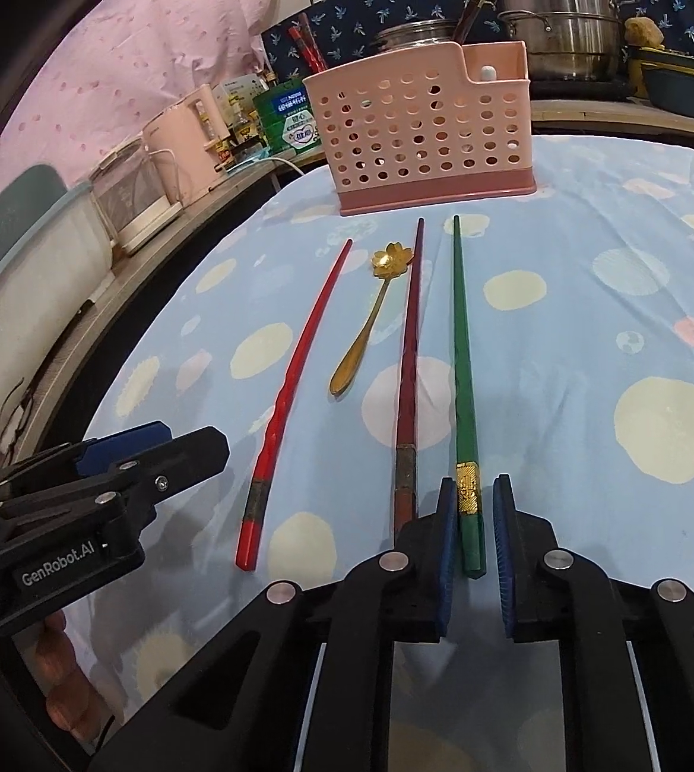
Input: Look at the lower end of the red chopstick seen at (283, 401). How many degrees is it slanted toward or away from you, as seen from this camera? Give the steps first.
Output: Ends: lower (244, 570); upper (350, 239)
Axis, upper to lower (right, down, forward): x=-0.18, y=0.77, z=-0.61
Result: 41° toward
